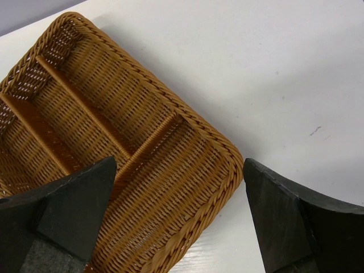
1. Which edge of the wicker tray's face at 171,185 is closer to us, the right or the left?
The right edge
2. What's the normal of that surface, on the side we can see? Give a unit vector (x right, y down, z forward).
[-0.22, -0.14, -0.97]
